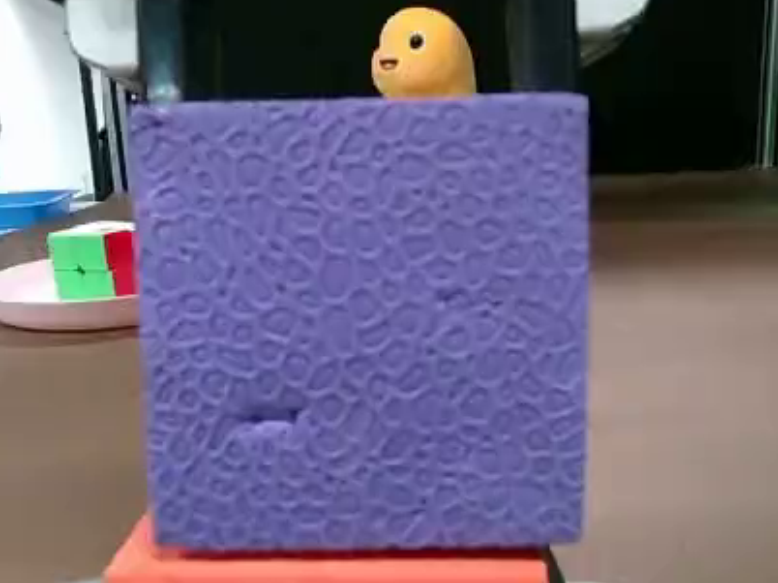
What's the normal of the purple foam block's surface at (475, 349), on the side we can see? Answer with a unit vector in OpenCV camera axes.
x=-0.01, y=0.14, z=-0.99

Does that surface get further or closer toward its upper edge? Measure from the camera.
closer

